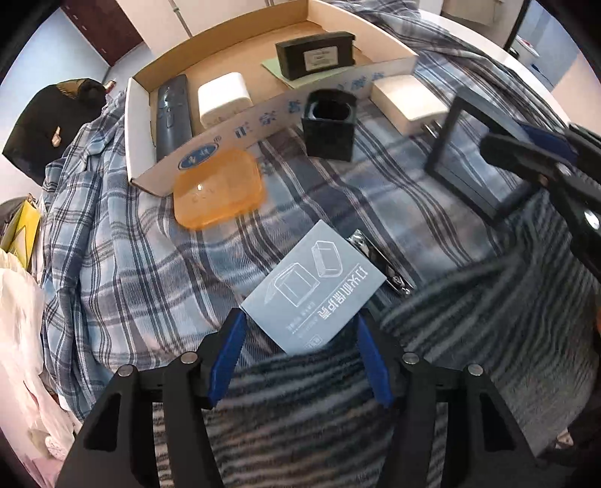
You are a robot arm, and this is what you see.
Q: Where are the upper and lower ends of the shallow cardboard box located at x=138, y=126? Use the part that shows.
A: x=138, y=75 and x=143, y=177
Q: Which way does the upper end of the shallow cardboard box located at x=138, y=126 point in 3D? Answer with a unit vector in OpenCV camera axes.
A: (-0.46, -0.86, 0.22)
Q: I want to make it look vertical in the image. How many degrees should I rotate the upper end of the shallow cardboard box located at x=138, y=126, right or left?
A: turn it 2° right
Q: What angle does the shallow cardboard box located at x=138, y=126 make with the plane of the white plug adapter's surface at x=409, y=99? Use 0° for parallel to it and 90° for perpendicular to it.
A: 1°
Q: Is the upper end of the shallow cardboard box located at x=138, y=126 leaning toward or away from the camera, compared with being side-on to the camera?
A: away
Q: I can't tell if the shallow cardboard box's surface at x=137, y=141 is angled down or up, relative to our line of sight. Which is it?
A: up
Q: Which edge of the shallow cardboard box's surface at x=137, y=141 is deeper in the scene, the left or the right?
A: right
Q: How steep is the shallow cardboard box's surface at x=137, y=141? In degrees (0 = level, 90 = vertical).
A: 85°
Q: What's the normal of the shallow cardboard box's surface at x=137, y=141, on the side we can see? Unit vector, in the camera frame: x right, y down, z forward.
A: (0.86, -0.50, -0.07)
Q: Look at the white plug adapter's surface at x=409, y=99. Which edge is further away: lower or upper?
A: upper
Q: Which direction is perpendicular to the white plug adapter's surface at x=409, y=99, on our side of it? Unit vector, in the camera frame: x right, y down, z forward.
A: (-0.12, -0.21, -0.97)
